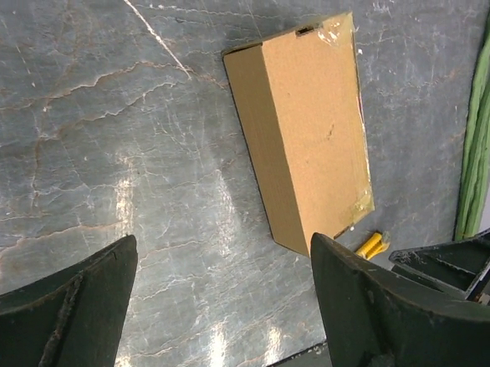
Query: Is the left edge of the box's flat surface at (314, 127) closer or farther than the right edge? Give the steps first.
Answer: Normal (right, down, forward): x=0.59, y=0.18, z=-0.79
Result: Closer.
